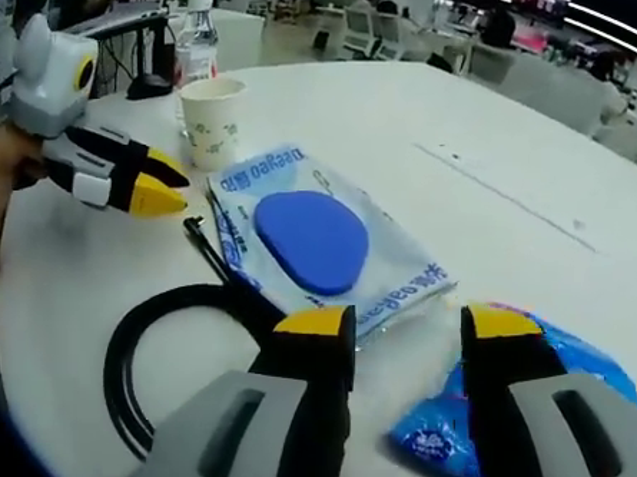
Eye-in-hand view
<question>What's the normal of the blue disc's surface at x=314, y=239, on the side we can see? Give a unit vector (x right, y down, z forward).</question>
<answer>(-0.05, -0.64, -0.77)</answer>
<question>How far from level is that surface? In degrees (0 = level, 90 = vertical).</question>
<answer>8 degrees.</answer>
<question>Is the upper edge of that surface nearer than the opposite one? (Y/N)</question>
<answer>N</answer>
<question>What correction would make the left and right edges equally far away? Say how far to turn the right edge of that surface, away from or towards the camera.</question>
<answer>Turn it away from the camera by 4 degrees.</answer>
